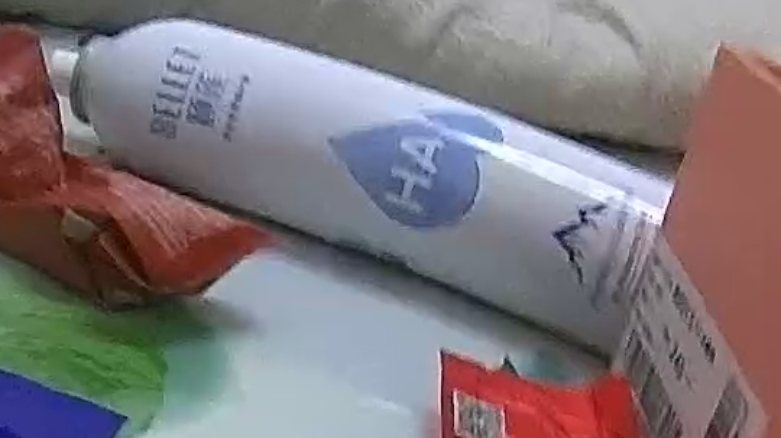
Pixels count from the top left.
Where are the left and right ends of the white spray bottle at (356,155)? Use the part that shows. (58,62) and (643,279)
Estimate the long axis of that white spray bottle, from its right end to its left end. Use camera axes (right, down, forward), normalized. (-0.93, -0.35, 0.15)
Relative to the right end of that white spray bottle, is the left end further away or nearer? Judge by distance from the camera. further away
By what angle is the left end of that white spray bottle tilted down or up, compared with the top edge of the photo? up by 20 degrees
